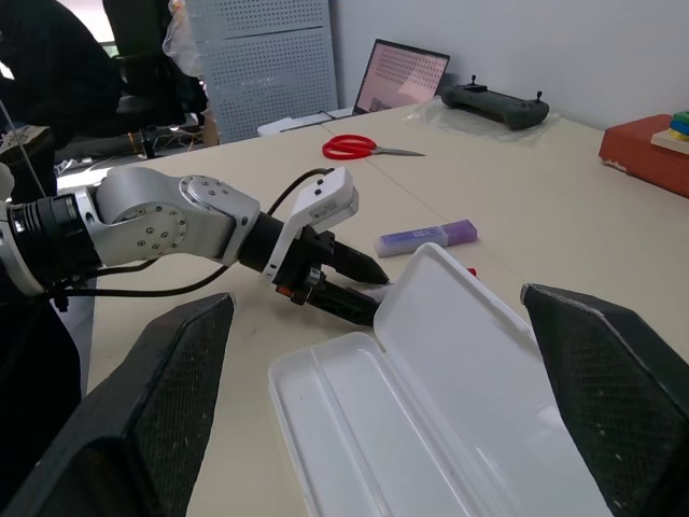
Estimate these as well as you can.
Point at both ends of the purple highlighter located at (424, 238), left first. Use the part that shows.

(375, 247) and (476, 228)

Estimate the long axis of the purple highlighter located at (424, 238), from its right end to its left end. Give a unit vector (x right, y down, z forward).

x=-0.97, y=0.18, z=-0.18

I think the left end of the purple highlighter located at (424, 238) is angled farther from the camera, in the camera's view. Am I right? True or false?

False

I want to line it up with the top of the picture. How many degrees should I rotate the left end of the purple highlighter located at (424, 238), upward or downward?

Turn it upward by 10 degrees

